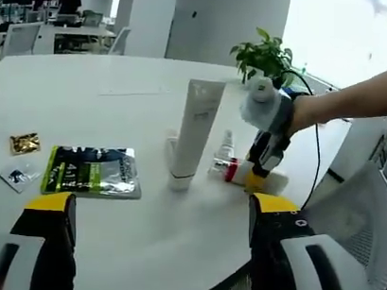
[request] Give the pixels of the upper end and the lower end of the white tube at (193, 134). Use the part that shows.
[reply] (210, 78) and (175, 189)
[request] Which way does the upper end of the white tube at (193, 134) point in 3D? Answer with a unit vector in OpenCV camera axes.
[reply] x=0.27, y=-0.82, z=-0.51
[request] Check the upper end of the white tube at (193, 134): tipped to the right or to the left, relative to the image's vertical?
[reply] right
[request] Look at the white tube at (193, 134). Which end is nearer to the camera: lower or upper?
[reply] upper
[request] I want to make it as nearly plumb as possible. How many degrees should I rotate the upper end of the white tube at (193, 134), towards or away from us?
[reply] turn it towards us by 1°
